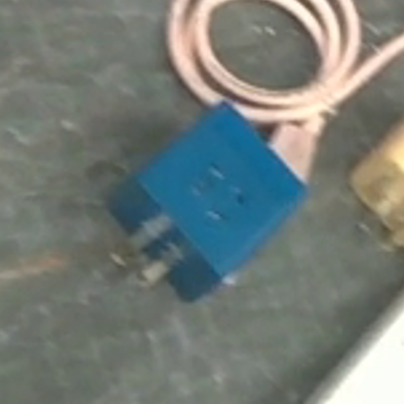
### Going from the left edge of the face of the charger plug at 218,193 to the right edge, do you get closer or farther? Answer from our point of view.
Farther.

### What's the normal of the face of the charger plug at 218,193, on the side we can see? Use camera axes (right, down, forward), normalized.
[0.25, -0.23, -0.94]

